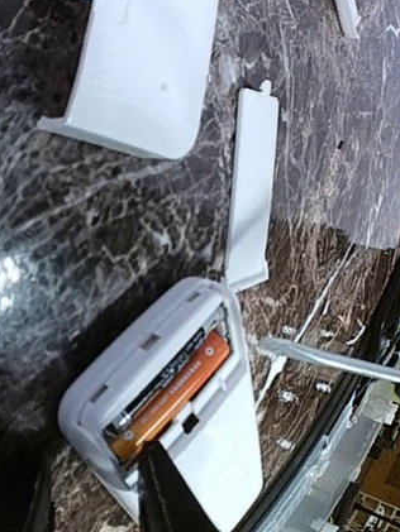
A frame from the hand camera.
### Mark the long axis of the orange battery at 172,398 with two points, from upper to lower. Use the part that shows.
225,338 and 116,456

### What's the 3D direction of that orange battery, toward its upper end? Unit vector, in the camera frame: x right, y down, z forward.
(0.58, -0.58, 0.58)

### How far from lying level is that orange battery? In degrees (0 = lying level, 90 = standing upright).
0 degrees

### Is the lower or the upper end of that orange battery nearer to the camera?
Lower

